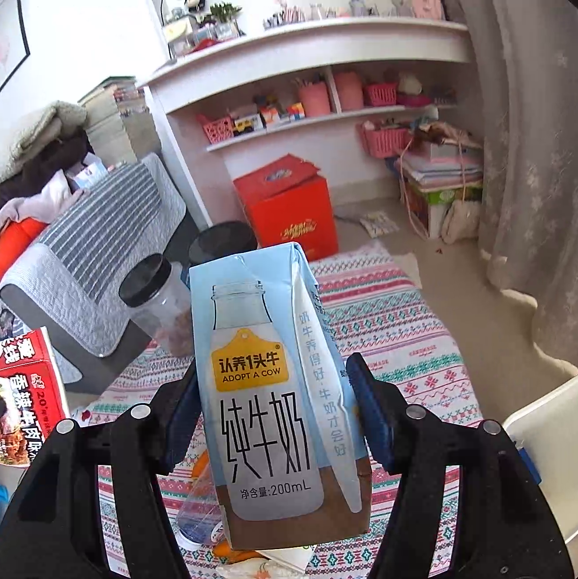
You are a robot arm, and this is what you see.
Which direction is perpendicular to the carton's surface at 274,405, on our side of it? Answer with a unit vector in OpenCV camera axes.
(-0.01, -0.47, -0.88)
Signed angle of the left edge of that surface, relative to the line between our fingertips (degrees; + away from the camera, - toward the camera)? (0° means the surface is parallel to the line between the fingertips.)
2
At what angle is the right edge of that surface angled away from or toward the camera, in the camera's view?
toward by 3 deg
